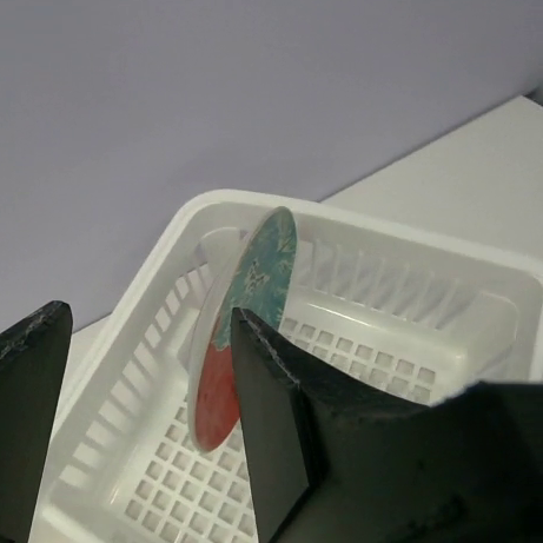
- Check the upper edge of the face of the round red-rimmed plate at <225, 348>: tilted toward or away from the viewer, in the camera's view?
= Toward
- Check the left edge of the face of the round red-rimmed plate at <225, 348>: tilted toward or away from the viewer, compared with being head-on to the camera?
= Toward
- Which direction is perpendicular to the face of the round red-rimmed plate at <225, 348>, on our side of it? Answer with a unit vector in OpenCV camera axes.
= [0.95, 0.21, -0.25]
